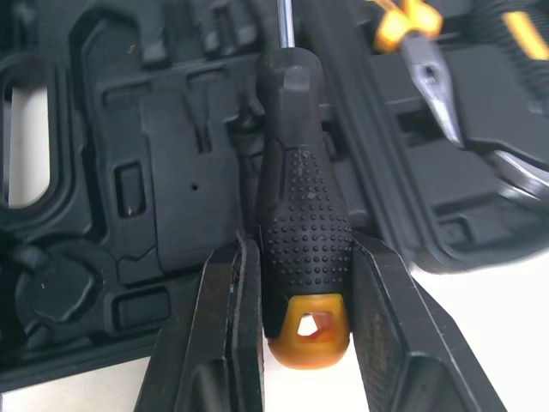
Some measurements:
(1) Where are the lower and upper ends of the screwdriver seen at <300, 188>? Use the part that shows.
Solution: <317, 368> and <281, 0>
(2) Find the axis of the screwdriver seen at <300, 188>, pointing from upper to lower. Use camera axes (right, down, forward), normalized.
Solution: x=0.07, y=0.96, z=-0.25
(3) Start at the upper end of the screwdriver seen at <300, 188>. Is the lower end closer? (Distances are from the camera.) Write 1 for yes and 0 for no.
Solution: 1
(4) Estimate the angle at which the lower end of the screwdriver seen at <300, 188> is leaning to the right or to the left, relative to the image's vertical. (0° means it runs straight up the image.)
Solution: to the right by 6 deg
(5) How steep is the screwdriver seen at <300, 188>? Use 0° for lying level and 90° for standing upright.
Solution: 5 deg
